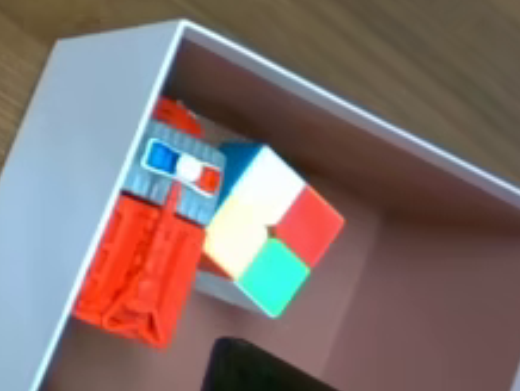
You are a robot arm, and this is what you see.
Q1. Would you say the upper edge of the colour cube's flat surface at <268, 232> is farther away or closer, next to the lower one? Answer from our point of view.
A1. closer

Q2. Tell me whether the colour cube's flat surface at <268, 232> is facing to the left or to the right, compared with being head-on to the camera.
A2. to the right

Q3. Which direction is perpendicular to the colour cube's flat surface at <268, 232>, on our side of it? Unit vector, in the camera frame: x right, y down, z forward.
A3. [0.64, 0.19, -0.75]

